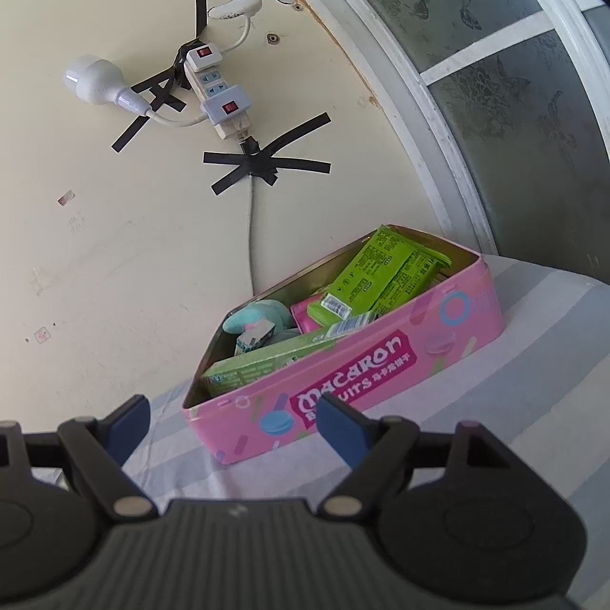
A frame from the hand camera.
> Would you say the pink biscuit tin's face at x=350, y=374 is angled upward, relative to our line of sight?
no
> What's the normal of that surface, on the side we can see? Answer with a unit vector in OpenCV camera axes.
[0.05, 0.30, -0.95]
